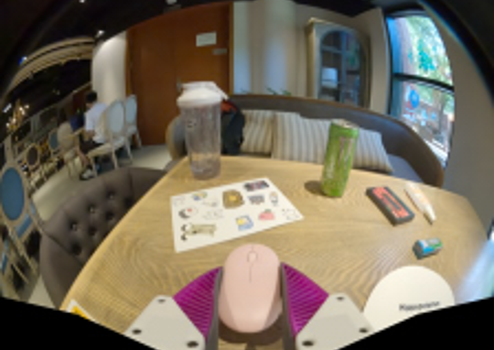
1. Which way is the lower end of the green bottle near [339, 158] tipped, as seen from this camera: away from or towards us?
Away from us
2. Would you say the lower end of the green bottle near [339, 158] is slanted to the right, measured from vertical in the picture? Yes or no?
No
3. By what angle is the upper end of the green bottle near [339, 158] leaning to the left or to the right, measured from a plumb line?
1 degree to the right
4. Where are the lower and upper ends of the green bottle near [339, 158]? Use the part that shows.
[330, 196] and [346, 120]
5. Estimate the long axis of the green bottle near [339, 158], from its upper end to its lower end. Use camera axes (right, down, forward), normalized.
[0.00, 0.88, 0.47]
